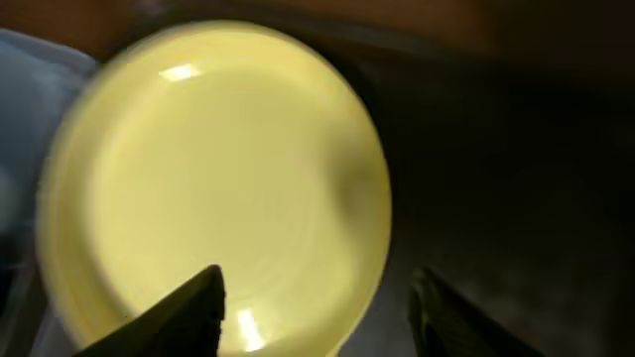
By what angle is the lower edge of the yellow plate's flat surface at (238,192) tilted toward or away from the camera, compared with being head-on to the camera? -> toward by 2 degrees
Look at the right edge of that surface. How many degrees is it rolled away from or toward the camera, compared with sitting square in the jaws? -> toward by 10 degrees
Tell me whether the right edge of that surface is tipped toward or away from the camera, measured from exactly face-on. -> toward
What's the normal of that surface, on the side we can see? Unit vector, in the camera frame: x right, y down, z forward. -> x=-0.17, y=-0.07, z=-0.98
